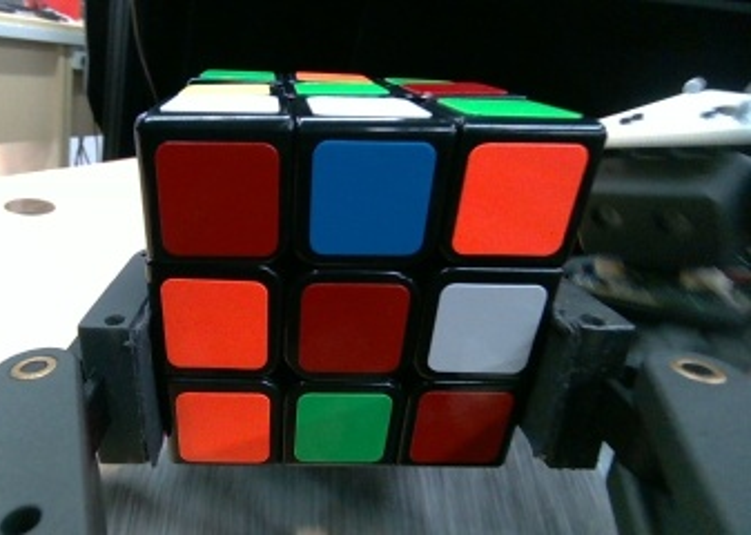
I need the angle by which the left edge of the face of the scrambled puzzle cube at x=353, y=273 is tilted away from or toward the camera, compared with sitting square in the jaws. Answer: 1 degree toward
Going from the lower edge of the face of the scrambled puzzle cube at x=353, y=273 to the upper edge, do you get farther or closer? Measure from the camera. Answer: closer
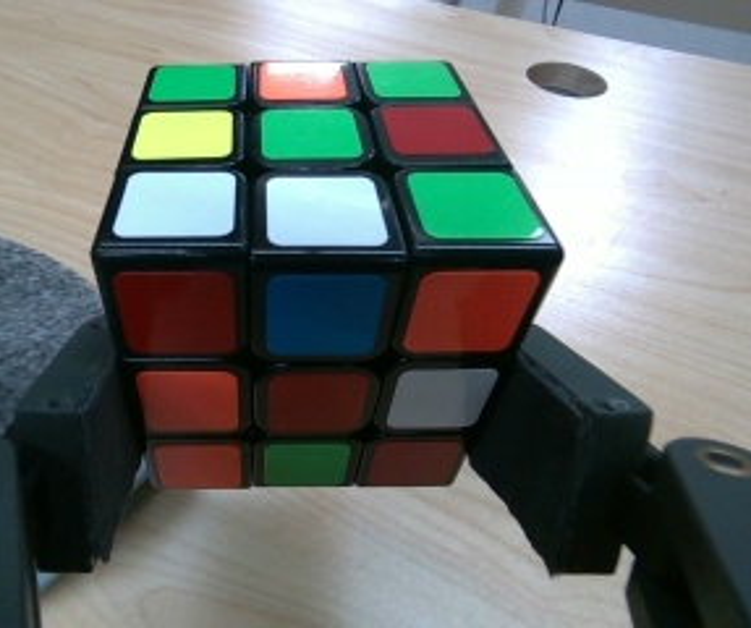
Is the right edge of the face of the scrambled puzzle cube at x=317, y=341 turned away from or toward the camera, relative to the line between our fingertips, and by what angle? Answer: 0 degrees
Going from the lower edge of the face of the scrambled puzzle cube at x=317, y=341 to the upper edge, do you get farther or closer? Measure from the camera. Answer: closer
